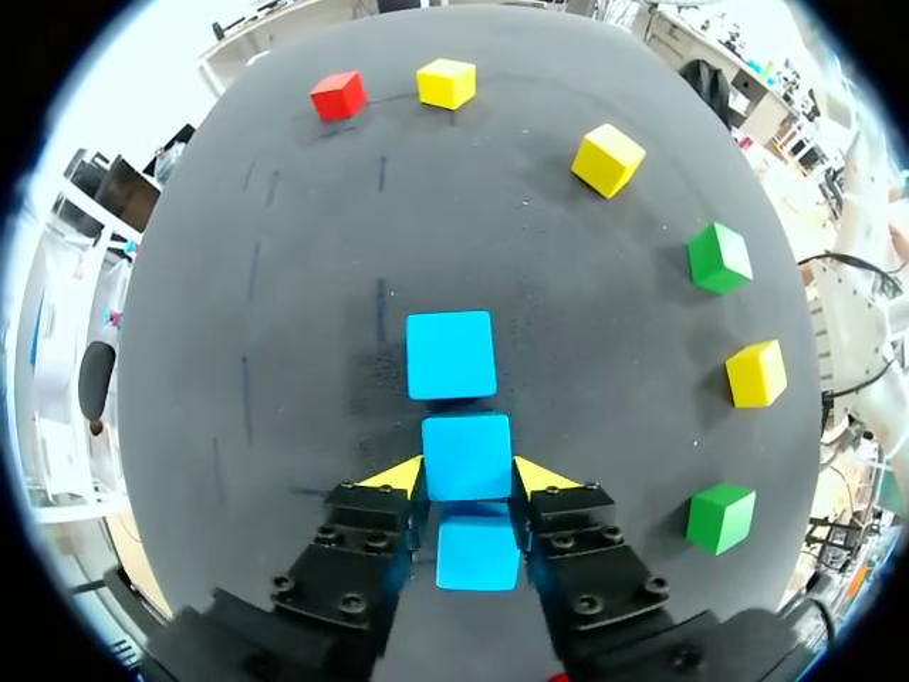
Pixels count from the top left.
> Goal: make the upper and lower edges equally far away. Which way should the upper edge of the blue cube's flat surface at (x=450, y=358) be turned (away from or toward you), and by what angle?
Turn it 9° toward me.
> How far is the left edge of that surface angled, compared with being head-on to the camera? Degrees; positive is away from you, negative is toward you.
4
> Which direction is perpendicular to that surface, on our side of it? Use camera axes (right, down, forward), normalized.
x=-0.06, y=-0.21, z=-0.98
